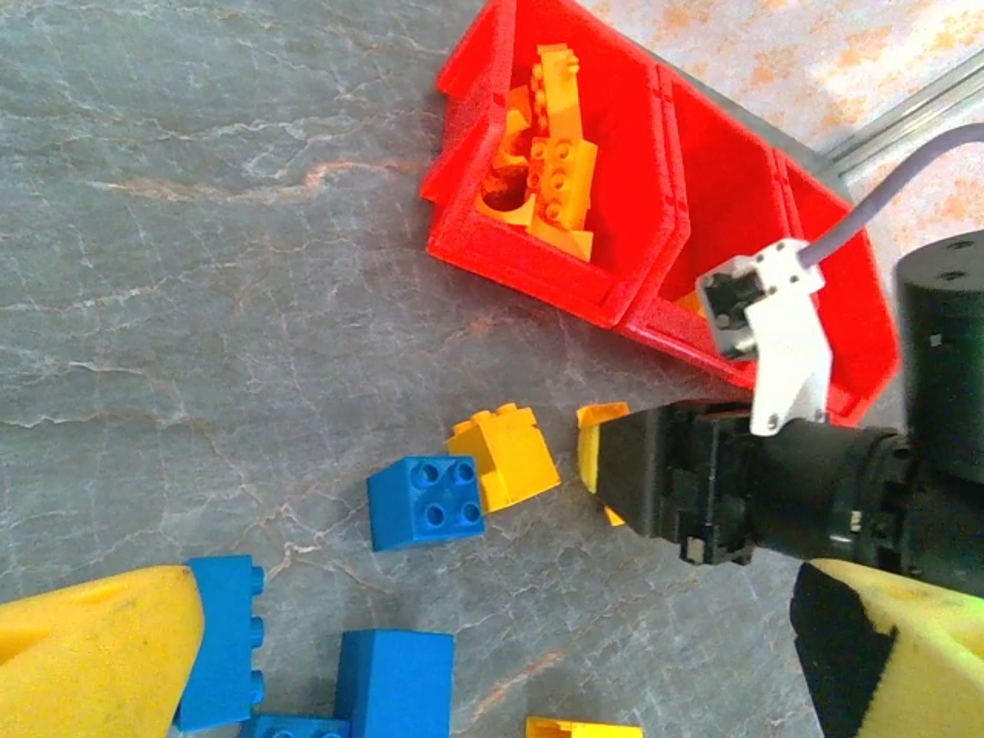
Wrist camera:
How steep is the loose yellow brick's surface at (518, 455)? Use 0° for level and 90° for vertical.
2°
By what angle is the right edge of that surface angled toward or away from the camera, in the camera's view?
Away by 35°
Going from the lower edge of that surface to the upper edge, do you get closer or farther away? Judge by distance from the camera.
Farther away
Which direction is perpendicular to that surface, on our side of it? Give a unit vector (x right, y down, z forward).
[0.52, -0.37, -0.77]
